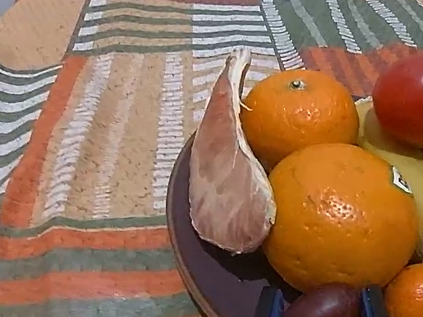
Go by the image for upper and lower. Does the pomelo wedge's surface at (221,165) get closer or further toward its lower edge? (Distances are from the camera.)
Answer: closer
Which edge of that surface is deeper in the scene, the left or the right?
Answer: the left edge
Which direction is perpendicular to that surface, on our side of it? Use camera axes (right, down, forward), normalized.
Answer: x=-0.78, y=-0.34, z=-0.53
